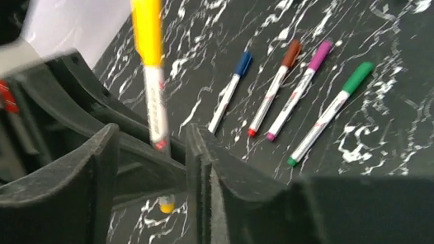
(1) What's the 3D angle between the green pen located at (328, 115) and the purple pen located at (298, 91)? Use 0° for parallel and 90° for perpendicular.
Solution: 8°
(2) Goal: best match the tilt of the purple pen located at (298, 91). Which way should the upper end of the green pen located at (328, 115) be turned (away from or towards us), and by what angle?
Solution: Turn it 5° away from us
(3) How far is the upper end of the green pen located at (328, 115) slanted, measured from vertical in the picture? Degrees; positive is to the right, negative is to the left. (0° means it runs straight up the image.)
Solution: 38
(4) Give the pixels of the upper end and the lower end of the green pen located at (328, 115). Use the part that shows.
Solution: (370, 62) and (289, 165)
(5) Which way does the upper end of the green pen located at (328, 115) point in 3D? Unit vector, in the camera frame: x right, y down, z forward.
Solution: (0.62, -0.79, 0.01)
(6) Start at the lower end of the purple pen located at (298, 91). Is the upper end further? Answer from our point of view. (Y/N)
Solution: Y
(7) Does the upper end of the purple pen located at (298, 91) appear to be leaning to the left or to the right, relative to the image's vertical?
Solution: Right
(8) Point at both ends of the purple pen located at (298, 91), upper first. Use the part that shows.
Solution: (329, 40) and (269, 139)
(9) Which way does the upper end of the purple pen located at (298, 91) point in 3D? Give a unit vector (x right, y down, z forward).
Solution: (0.54, -0.84, 0.12)
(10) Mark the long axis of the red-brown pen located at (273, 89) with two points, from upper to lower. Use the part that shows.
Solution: (299, 40) and (249, 135)
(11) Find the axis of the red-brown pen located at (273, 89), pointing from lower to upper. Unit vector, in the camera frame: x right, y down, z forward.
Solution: (0.47, -0.86, 0.17)
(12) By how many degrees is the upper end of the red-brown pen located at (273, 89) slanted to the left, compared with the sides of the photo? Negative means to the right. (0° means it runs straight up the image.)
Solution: -27
